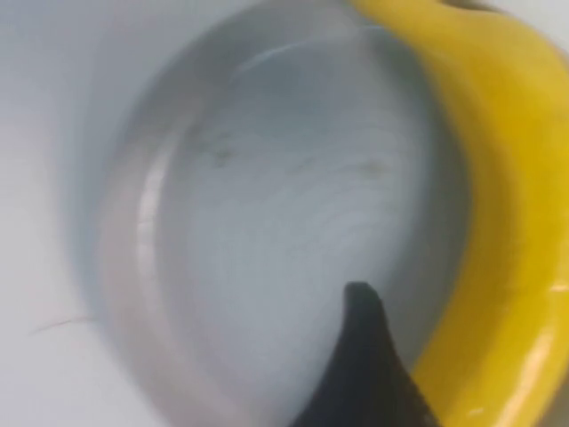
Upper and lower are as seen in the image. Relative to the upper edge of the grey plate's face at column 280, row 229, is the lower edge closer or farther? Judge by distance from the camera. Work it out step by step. Normal (right, down, forward): [-0.01, 0.18, -0.98]
Result: farther
